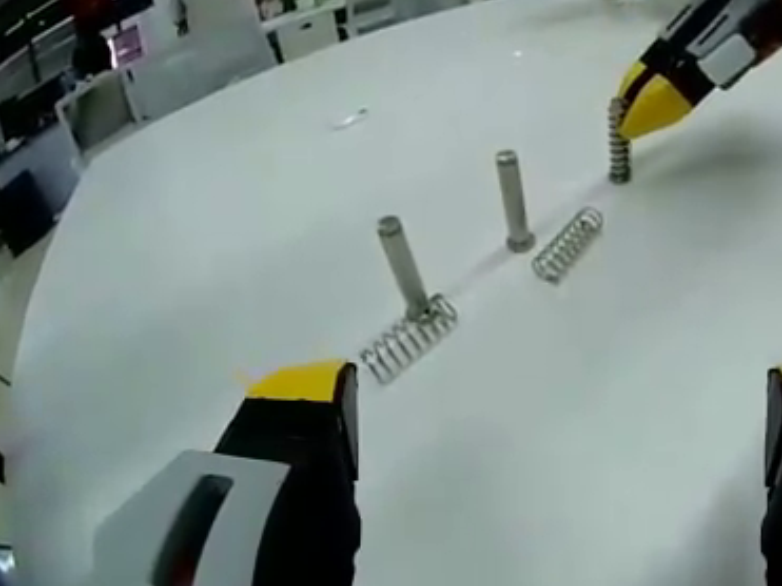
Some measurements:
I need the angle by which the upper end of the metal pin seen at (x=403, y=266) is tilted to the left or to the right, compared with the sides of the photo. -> 21 degrees to the left
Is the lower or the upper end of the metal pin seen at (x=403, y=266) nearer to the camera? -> the upper end
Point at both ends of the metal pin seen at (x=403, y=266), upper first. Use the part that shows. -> (x=385, y=217) and (x=422, y=314)
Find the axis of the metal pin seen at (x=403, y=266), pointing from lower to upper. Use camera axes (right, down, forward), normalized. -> x=-0.30, y=-0.70, z=-0.64
